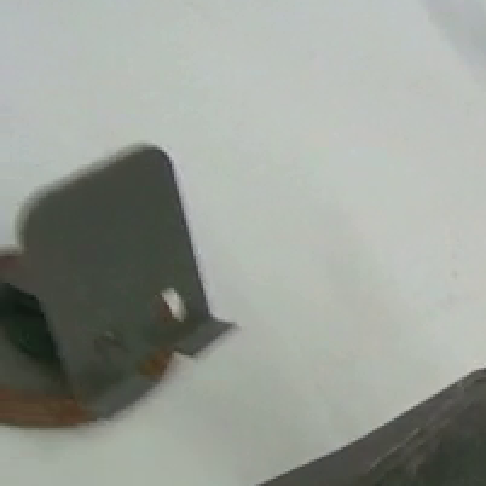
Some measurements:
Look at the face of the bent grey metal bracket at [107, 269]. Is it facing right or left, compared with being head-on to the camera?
right
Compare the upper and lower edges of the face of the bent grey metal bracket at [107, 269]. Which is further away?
lower
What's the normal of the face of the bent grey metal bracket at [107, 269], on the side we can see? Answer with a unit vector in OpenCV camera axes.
x=0.74, y=0.25, z=-0.63
